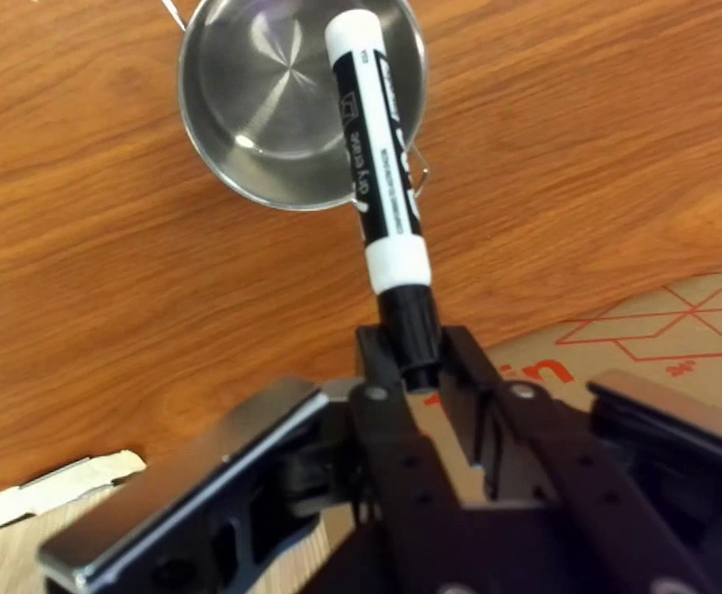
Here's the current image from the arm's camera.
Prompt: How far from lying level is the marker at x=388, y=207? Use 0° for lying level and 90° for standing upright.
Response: 42°.

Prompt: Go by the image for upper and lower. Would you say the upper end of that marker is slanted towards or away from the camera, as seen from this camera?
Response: Away.

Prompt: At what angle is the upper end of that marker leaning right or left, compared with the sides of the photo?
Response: Left by 11°.

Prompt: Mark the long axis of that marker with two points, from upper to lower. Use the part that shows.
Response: x=349, y=10 and x=424, y=390

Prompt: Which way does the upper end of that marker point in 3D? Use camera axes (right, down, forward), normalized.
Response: x=-0.17, y=-0.96, z=0.23

